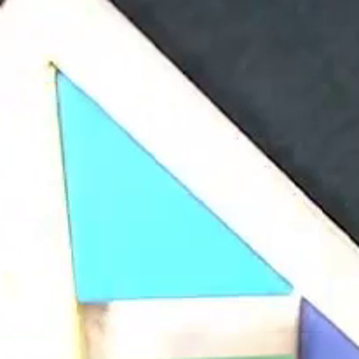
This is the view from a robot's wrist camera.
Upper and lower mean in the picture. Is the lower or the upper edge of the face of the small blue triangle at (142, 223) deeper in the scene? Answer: Lower.
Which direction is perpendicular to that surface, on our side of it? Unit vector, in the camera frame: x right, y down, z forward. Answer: x=0.02, y=0.25, z=-0.97
